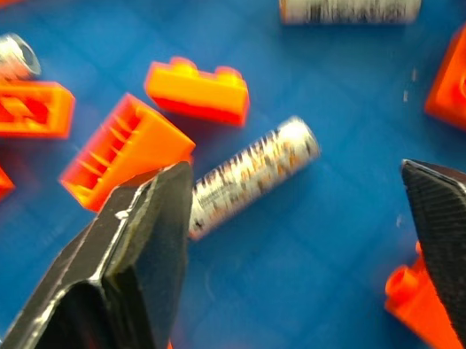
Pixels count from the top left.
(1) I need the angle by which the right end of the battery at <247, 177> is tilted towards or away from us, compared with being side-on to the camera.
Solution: 0°
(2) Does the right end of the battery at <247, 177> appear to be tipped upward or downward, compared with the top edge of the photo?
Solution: up
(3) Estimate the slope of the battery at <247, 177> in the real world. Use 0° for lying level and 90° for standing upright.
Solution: 3°
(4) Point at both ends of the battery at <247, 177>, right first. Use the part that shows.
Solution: <311, 132> and <181, 223>
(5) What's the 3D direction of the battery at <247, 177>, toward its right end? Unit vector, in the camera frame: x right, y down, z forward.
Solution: [0.82, -0.57, -0.02]
